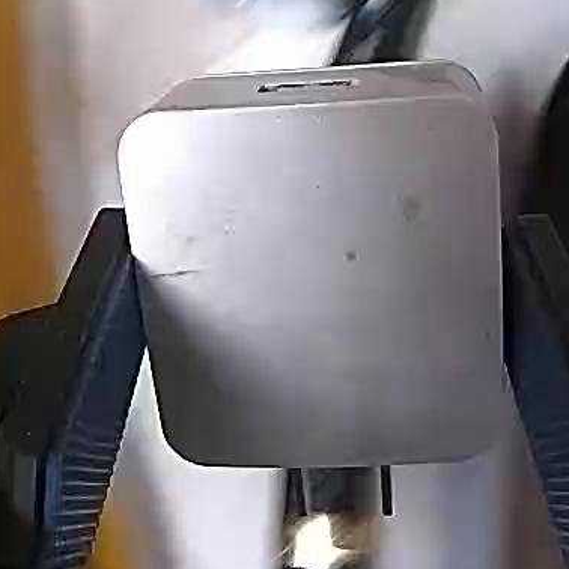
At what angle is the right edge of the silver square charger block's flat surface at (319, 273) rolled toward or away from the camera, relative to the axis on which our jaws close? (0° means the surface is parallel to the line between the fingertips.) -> toward by 5°
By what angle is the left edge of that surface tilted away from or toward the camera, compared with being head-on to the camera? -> away by 5°
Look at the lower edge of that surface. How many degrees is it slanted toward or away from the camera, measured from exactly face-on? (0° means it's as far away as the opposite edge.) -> away by 21°
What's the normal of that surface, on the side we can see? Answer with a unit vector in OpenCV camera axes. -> (-0.12, 0.37, -0.92)
